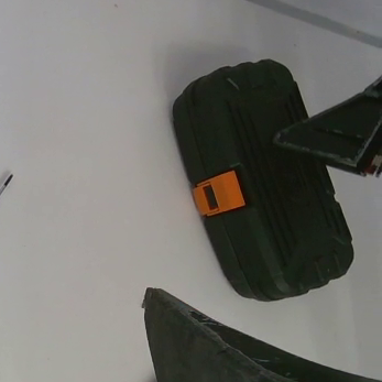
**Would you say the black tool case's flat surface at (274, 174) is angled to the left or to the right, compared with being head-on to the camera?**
Right.

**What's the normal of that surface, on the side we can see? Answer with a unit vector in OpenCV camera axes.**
x=0.65, y=-0.24, z=-0.72

